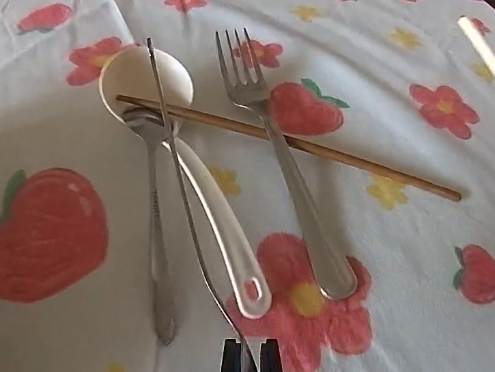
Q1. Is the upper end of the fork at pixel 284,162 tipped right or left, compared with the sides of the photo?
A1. Left

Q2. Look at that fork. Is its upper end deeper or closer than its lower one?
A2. Deeper

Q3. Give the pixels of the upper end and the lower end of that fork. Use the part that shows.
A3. 220,30 and 344,298

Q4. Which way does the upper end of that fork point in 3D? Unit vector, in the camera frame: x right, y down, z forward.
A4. [-0.30, -0.78, 0.55]

